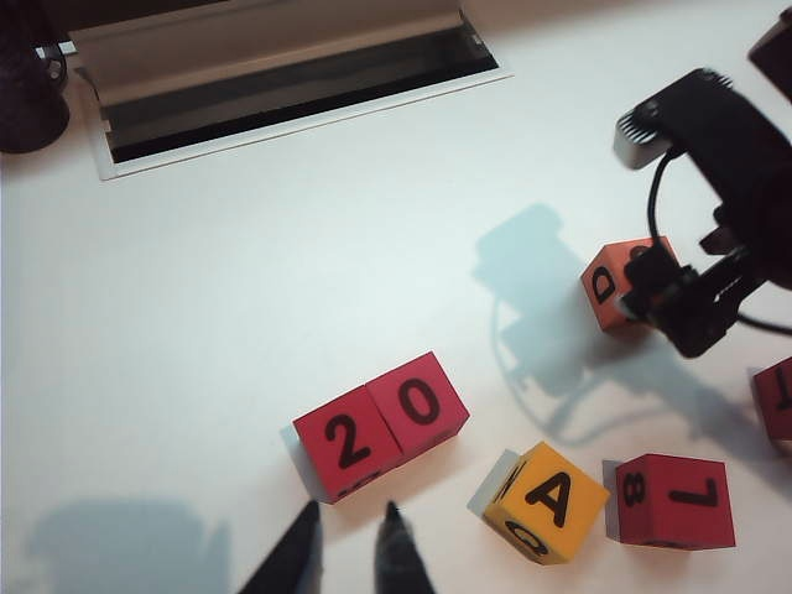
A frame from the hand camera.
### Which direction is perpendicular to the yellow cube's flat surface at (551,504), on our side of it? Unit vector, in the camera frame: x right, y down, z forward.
[0.07, -0.44, -0.89]

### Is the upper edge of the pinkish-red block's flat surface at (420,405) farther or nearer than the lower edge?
Farther

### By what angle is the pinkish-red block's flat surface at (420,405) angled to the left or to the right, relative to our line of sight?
Right by 7 deg

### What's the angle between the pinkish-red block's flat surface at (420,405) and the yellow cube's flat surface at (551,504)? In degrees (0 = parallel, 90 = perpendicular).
1 deg

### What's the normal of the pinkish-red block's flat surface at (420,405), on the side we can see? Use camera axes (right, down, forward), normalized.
[0.08, -0.45, -0.89]

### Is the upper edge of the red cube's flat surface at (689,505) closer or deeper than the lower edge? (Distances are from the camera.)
Deeper

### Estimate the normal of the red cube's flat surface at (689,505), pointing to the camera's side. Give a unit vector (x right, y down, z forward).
[0.06, -0.44, -0.90]

